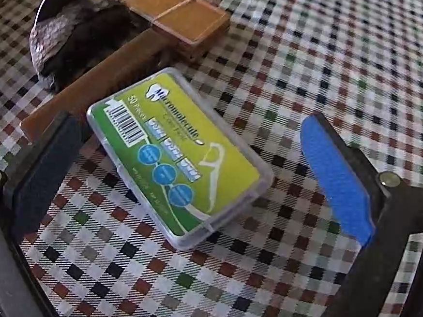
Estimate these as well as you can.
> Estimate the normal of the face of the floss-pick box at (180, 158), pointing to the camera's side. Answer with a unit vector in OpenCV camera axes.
x=0.08, y=-0.37, z=-0.93
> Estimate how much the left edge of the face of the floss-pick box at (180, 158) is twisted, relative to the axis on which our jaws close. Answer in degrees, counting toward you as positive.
1
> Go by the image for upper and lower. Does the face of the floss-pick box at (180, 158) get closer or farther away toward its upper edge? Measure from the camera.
Farther away.
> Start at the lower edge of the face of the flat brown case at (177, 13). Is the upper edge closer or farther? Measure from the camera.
Farther.
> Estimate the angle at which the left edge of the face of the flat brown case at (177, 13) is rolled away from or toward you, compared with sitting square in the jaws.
3° toward.
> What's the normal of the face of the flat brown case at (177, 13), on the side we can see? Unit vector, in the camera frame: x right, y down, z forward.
x=0.11, y=-0.39, z=-0.91
